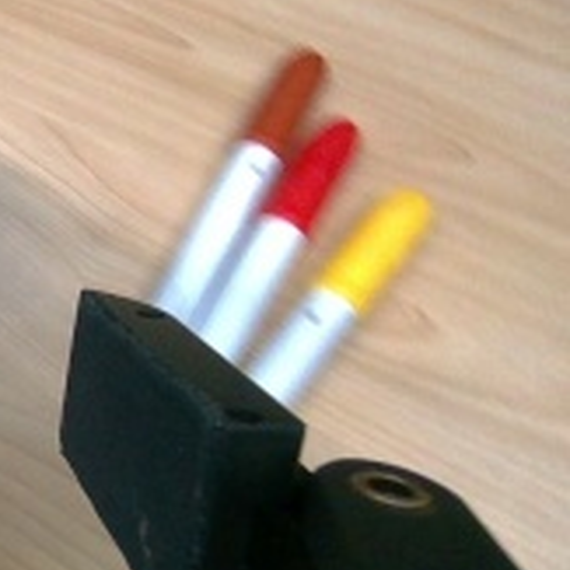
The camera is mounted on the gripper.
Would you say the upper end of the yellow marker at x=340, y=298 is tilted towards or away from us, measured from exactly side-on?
away from us
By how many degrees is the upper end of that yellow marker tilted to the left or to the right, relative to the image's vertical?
37° to the right
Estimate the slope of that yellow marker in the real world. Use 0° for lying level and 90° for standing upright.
2°
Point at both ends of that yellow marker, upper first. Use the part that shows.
x=420, y=193 and x=267, y=394
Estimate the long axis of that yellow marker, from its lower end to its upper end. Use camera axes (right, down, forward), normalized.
(0.49, -0.72, 0.49)
